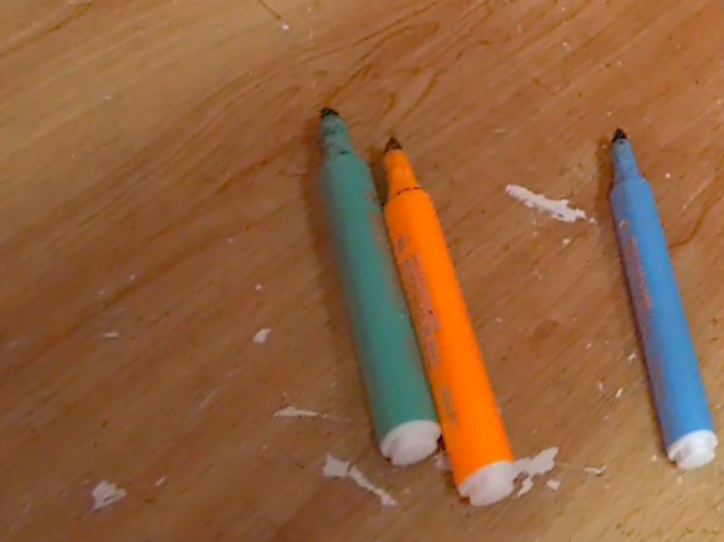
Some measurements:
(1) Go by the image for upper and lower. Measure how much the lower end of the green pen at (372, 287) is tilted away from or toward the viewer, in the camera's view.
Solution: 34 deg toward the viewer
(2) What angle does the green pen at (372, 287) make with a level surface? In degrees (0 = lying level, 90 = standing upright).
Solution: 0 deg
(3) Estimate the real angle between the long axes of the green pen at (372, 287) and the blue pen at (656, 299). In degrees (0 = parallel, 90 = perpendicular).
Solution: 7 deg
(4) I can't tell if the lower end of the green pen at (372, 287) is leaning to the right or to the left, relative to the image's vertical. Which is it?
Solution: To the right
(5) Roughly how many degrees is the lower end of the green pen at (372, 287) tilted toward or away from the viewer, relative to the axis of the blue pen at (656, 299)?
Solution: 0 deg
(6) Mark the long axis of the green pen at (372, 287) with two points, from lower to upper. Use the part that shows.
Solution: (412, 463) and (331, 109)
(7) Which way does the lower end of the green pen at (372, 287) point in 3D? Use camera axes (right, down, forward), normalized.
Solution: x=0.19, y=0.81, z=-0.56
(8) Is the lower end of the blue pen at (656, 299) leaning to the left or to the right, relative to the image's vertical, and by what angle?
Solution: 14 deg to the right
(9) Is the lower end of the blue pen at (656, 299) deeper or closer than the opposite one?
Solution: Closer
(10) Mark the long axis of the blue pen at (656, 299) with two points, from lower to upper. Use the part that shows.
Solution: (698, 467) and (616, 133)
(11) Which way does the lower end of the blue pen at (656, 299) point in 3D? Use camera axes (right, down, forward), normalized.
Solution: x=0.06, y=0.82, z=-0.56
